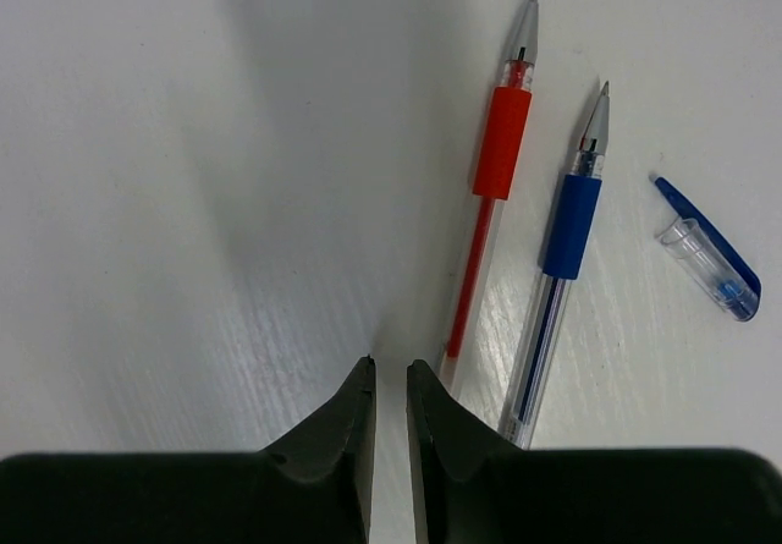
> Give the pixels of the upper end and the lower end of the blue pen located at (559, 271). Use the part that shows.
(610, 83) and (511, 443)
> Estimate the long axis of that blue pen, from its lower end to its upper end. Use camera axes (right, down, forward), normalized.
[0.16, -0.95, -0.27]
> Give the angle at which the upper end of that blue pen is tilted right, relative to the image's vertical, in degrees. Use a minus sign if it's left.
15
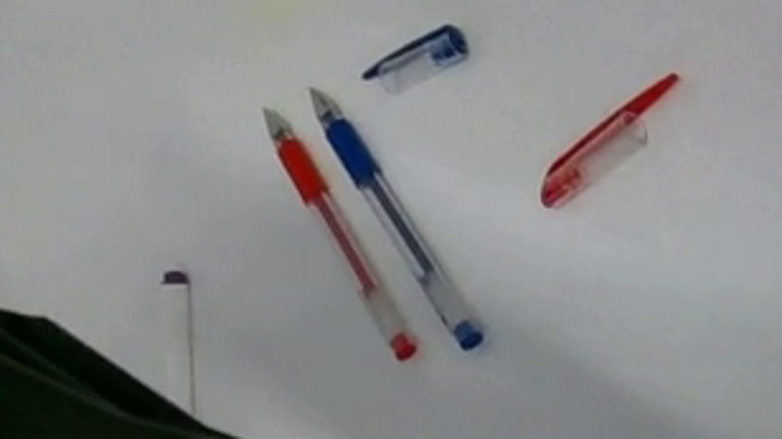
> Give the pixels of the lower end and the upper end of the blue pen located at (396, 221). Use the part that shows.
(475, 347) and (312, 88)
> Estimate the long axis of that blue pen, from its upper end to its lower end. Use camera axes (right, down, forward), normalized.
[0.47, 0.70, -0.54]
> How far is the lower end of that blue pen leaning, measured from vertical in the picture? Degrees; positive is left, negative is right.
-32
